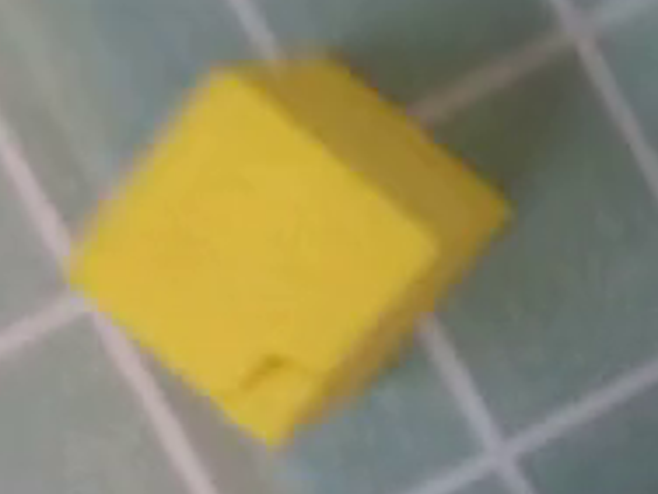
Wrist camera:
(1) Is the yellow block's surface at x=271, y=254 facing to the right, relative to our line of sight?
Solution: no
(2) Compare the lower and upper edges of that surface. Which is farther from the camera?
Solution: the lower edge
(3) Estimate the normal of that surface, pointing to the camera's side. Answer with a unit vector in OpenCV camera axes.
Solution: (-0.31, 0.24, -0.92)
